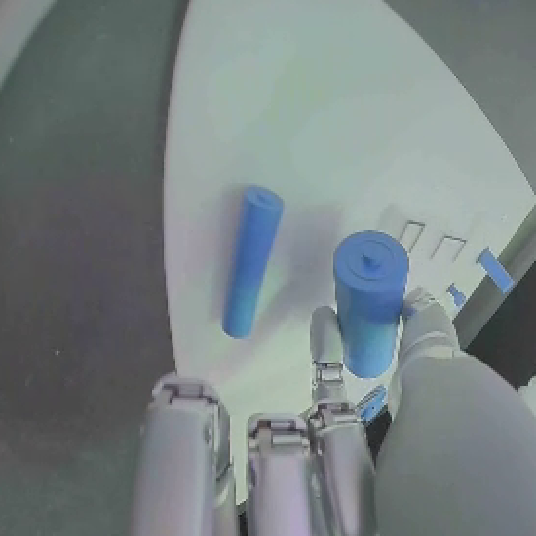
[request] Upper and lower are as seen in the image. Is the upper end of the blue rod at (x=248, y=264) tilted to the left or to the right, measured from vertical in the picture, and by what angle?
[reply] 12° right
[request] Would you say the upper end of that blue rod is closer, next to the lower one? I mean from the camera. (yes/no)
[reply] yes
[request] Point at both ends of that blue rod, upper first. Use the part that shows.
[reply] (x=267, y=190) and (x=234, y=338)
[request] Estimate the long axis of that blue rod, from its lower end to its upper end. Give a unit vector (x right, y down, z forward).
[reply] [0.26, -0.83, -0.50]
